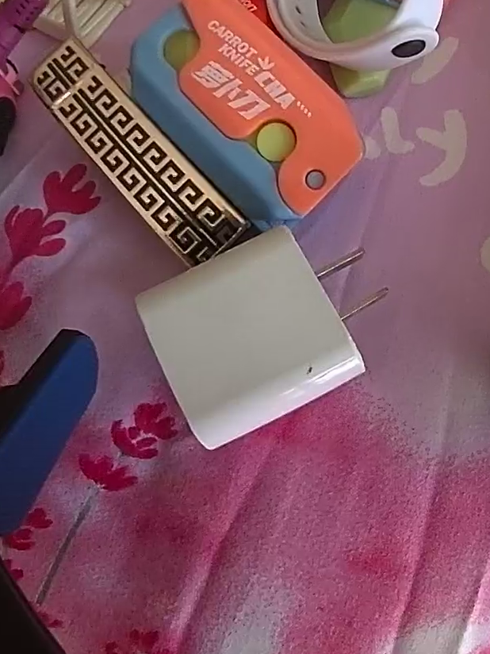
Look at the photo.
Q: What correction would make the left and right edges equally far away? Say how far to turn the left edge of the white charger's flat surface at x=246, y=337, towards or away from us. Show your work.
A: Normal (right, down, forward): x=-0.13, y=-0.16, z=-0.98
Result: Turn it 8 degrees towards us.
